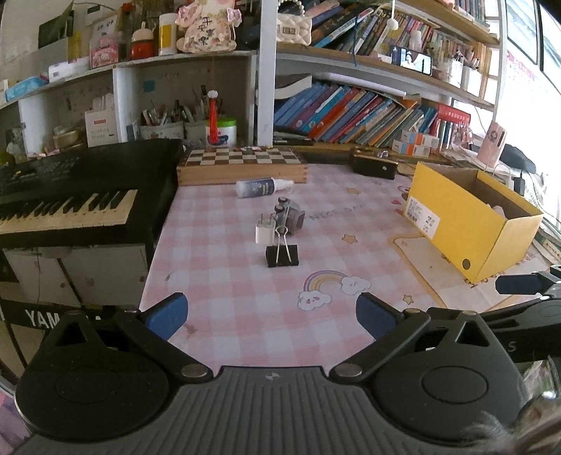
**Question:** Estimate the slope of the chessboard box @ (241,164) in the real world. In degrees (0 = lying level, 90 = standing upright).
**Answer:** 2 degrees

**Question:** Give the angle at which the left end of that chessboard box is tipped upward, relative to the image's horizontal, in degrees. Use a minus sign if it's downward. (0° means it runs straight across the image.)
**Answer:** -3

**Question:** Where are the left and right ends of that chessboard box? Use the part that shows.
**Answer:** (176,169) and (307,162)

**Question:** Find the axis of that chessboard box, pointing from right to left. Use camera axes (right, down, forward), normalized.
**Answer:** x=-0.98, y=0.06, z=-0.17

